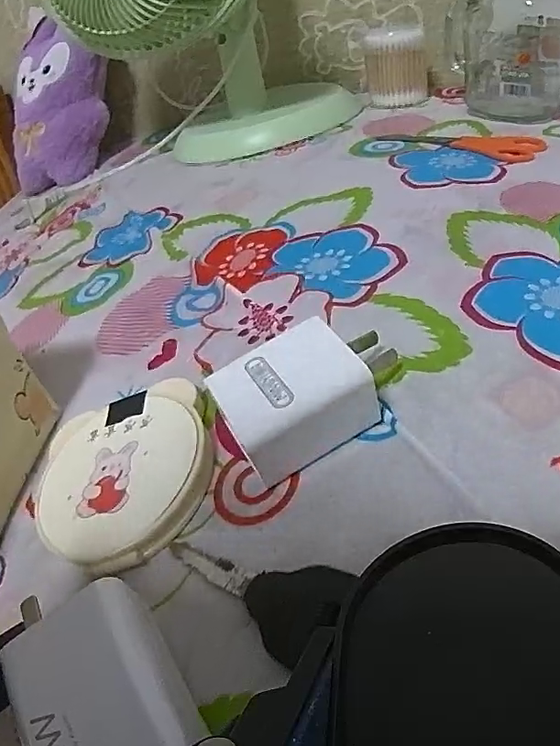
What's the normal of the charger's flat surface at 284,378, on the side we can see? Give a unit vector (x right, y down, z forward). x=-0.27, y=-0.68, z=-0.69
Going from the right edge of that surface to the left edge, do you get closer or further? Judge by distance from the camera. Further.
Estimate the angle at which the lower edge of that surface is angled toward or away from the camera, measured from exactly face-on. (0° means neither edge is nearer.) Toward by 44°.
